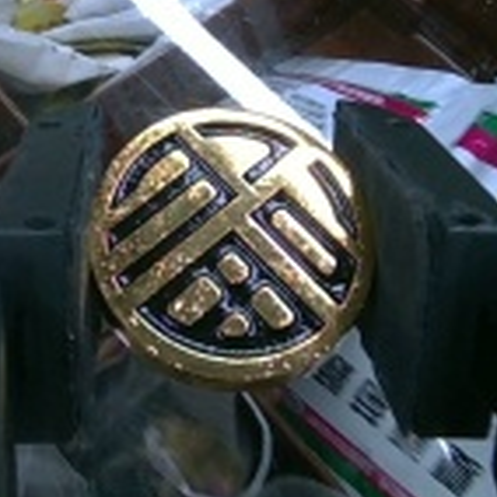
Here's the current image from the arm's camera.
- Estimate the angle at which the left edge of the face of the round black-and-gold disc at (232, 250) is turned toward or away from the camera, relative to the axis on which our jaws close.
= 1 deg away
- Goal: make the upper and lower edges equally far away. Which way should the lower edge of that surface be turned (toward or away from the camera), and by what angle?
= Turn it 23 deg away from the camera
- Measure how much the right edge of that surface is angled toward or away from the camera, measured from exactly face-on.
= 5 deg away
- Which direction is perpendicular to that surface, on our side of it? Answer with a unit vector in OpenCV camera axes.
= (0.10, -0.39, -0.91)
